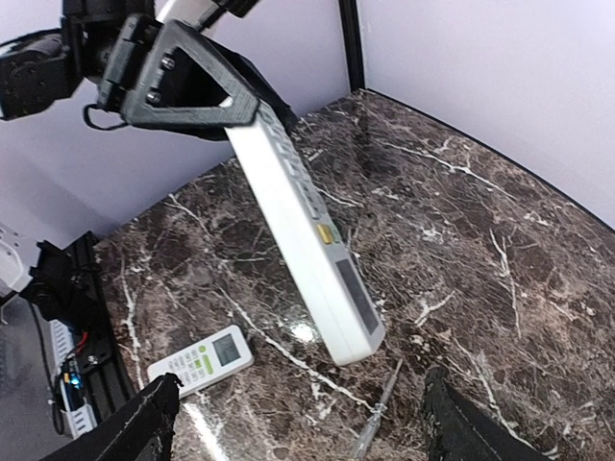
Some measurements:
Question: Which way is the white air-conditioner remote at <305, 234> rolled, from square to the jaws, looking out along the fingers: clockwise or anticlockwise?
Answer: Anticlockwise

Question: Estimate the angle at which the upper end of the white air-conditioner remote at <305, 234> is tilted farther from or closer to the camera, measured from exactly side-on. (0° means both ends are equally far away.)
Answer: Farther by 14°

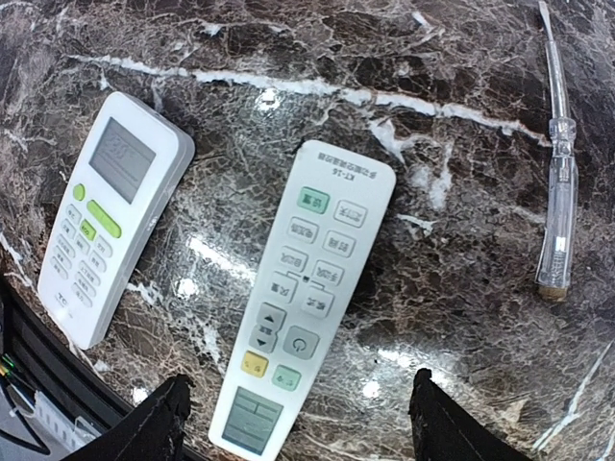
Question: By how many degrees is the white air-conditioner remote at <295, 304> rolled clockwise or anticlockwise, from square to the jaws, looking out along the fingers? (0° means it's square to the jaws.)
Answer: Clockwise by 19°

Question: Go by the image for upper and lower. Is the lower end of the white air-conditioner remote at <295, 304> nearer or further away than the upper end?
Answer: Further away

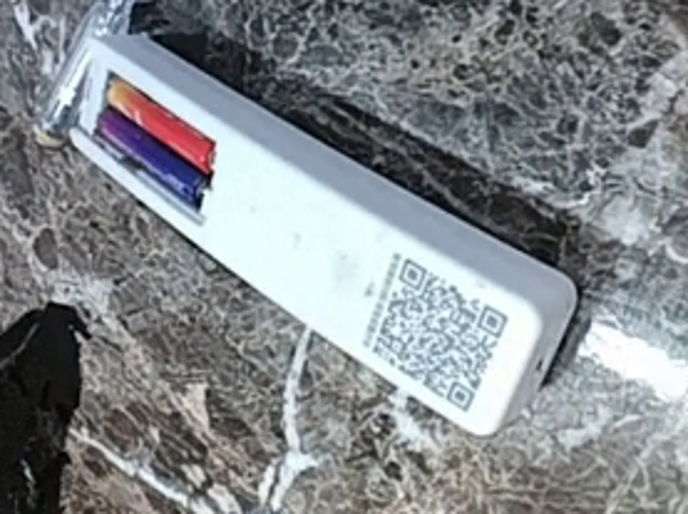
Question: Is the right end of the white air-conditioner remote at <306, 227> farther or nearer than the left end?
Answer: Nearer

